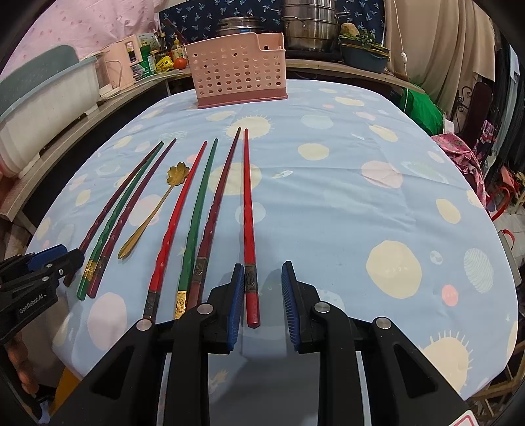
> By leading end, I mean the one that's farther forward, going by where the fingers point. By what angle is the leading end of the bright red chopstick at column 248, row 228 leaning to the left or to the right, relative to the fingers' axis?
5° to the left
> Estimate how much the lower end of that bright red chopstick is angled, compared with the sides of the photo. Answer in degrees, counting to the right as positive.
2
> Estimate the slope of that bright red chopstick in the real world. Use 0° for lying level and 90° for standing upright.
1°
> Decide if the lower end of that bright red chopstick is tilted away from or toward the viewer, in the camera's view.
toward the viewer
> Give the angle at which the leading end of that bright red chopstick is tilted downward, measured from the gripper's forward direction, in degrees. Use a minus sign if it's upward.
-35
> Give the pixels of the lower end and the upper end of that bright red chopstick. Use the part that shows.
column 253, row 328 and column 246, row 128
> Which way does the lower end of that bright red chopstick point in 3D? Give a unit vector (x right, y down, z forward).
x=0.07, y=0.74, z=-0.67
